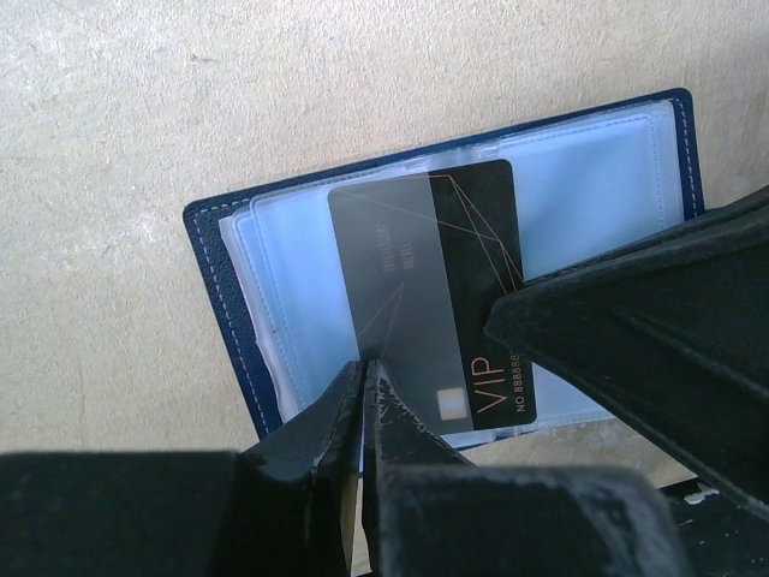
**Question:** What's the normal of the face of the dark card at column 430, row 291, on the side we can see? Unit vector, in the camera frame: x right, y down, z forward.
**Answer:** x=0.02, y=0.23, z=-0.97

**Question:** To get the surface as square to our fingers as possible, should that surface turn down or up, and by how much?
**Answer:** turn it 34° down

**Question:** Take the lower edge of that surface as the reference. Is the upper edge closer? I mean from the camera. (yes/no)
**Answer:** yes

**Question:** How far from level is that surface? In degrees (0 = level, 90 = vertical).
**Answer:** 4°

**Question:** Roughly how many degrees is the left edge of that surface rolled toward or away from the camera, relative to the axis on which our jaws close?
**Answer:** 1° toward

